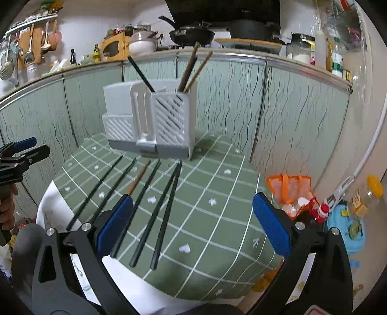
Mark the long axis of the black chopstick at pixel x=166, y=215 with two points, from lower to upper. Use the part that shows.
x=152, y=269 and x=181, y=161
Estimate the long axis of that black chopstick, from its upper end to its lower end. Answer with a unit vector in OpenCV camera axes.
x=-0.10, y=0.57, z=-0.82
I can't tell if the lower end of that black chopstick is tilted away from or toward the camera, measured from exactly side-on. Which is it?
toward
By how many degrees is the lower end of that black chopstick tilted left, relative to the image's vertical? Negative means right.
15
